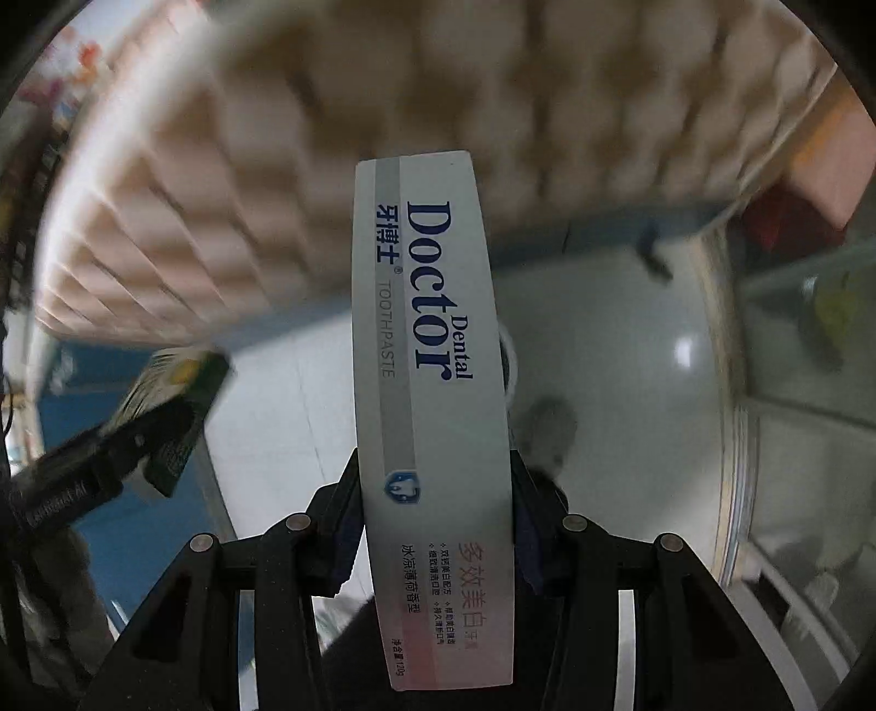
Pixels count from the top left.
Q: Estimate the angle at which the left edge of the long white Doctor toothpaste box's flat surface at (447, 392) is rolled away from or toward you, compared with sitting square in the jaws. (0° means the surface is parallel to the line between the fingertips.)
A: Toward by 1 deg
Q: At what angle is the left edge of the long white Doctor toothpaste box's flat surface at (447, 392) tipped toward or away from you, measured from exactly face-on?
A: Toward by 3 deg
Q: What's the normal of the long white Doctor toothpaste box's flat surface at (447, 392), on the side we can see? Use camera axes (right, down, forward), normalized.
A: x=0.02, y=-0.21, z=-0.98
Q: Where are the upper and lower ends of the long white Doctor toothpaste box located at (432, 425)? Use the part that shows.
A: (420, 153) and (449, 692)
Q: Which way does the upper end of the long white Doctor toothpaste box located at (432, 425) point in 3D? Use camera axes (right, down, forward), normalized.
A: x=-0.05, y=-0.98, z=0.21
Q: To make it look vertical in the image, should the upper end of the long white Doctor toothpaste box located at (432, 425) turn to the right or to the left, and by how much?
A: Turn it right by 3 deg
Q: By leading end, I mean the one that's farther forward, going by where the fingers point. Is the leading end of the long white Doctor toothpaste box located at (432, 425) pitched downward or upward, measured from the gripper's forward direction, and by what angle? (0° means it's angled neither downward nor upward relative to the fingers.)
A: Up by 65 deg
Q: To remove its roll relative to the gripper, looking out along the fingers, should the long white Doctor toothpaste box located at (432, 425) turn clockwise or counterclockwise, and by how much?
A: Turn it CW by 4 deg
